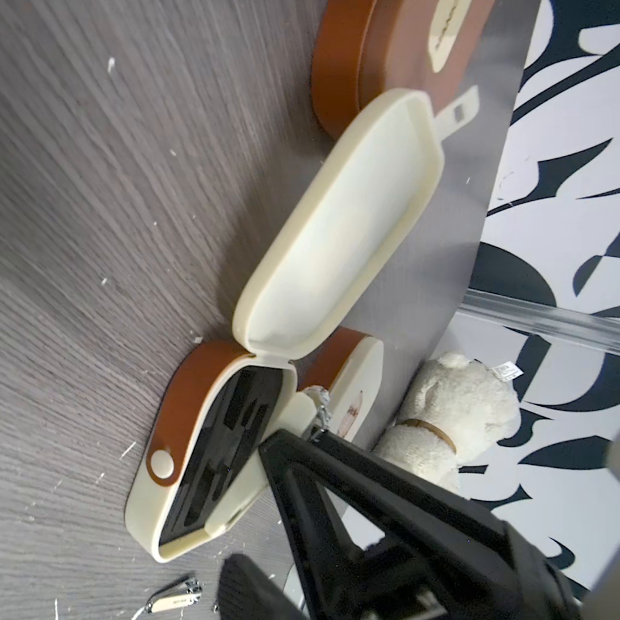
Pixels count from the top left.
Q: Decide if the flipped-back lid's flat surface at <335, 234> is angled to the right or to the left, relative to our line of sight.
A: to the right
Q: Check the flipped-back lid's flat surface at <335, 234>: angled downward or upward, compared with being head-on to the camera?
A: downward
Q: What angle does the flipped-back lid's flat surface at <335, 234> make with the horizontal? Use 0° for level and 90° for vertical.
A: 14°
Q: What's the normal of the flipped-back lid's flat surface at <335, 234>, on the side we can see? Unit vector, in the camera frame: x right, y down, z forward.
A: [0.79, 0.53, -0.31]
